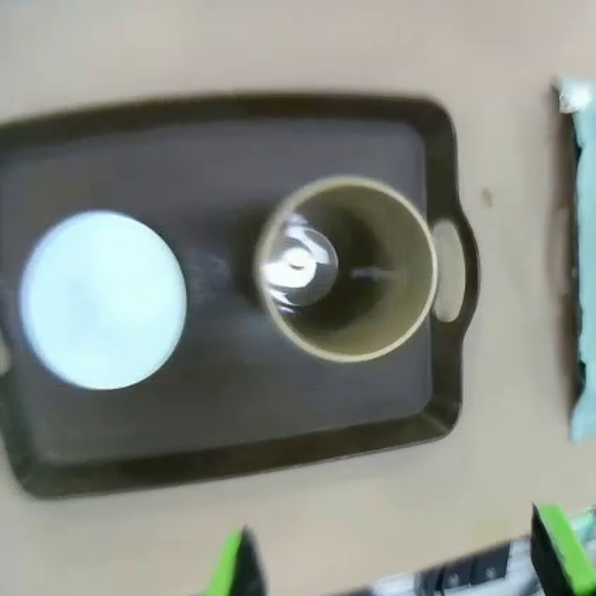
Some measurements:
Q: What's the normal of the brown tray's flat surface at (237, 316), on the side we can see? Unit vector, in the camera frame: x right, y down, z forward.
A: (0.16, 0.09, -0.98)
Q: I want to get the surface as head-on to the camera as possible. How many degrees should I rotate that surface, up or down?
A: turn it 7° up
